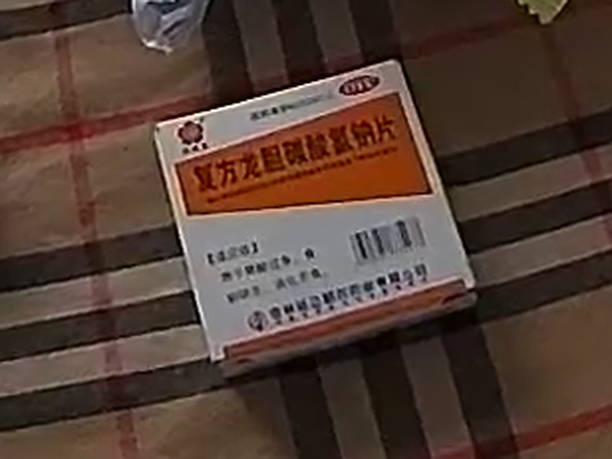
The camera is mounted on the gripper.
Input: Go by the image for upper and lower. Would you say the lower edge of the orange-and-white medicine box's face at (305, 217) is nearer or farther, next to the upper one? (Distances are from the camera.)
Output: Nearer.
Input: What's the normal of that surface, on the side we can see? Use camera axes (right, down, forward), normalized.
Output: x=-0.08, y=-0.26, z=-0.96
